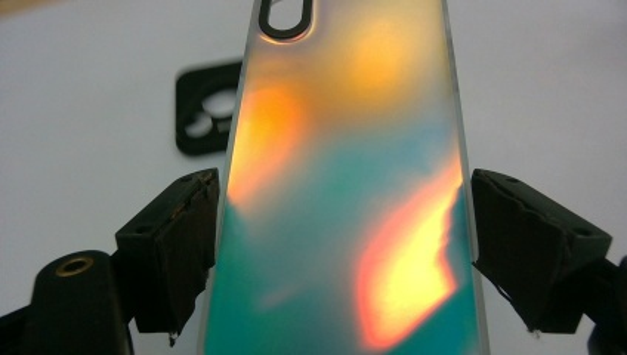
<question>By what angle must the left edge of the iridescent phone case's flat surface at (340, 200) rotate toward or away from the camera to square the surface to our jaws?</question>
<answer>Turn it 6 deg toward the camera.</answer>
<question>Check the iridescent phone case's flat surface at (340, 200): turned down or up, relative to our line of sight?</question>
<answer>Up.</answer>
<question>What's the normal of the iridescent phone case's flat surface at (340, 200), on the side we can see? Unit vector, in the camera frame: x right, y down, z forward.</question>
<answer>[-0.11, -0.33, -0.94]</answer>
